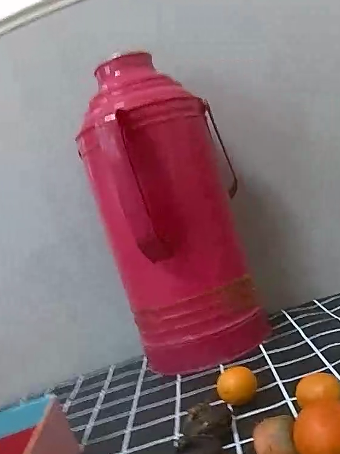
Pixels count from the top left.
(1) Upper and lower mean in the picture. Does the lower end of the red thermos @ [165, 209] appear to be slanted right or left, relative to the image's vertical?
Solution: right
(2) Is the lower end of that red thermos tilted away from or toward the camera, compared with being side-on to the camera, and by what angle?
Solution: 0 deg
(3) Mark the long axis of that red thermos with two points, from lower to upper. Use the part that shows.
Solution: [213, 368] and [121, 53]
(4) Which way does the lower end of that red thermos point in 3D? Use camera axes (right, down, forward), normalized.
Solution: (0.29, 0.96, 0.04)
